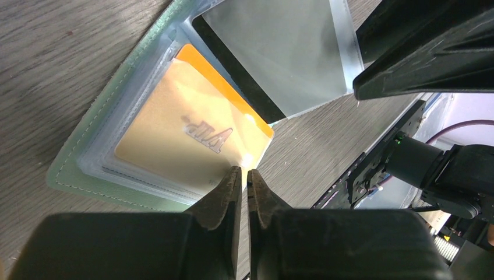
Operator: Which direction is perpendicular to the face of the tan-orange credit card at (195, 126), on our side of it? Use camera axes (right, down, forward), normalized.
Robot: x=0.66, y=0.37, z=-0.66
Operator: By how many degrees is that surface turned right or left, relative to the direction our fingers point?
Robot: 43° right
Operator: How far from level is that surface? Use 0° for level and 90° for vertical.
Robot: 3°
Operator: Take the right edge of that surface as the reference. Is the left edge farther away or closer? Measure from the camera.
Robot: closer
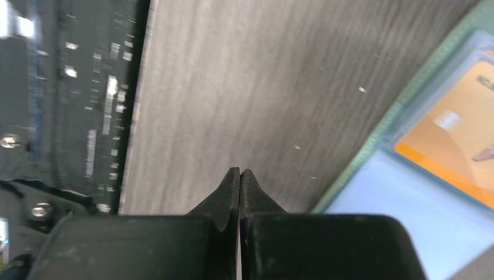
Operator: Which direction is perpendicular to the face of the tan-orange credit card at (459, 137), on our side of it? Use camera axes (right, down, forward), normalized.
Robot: x=-0.16, y=0.38, z=-0.91
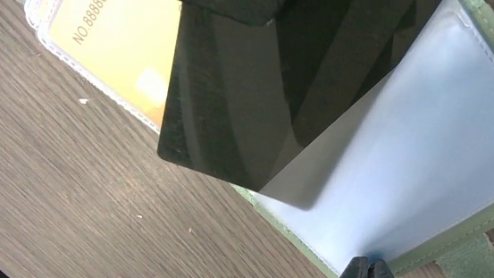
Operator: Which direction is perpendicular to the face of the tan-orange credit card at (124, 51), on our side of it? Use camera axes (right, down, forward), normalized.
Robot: x=-0.40, y=0.40, z=-0.82
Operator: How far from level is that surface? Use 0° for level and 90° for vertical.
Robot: 4°
